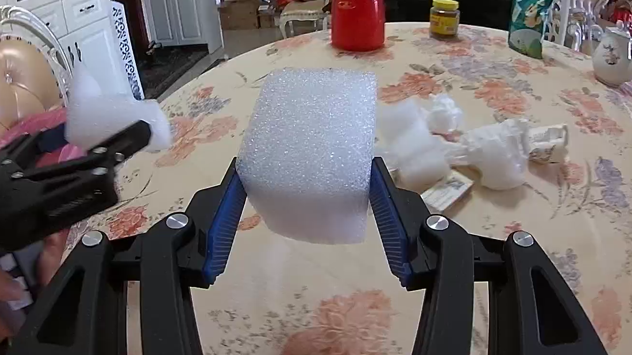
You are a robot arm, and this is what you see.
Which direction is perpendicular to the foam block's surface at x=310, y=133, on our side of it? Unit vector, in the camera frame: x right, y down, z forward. x=-0.12, y=-0.39, z=-0.91
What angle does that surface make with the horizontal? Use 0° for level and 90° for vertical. 24°
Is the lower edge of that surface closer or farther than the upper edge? closer
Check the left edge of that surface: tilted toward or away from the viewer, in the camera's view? away
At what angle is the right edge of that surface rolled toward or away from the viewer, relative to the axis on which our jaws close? 8° toward
